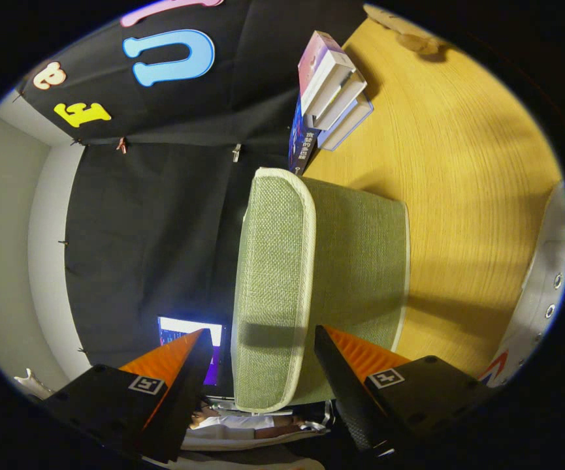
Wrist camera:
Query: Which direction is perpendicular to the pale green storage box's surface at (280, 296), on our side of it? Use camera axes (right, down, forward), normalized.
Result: [0.04, -0.13, -0.99]
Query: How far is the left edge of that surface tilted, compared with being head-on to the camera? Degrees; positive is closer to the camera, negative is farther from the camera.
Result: 2
